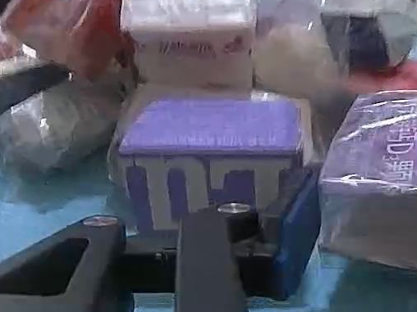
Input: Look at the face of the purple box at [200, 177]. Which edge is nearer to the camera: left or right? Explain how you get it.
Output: Normal (right, down, forward): x=-0.17, y=0.33, z=-0.93
Result: The right edge
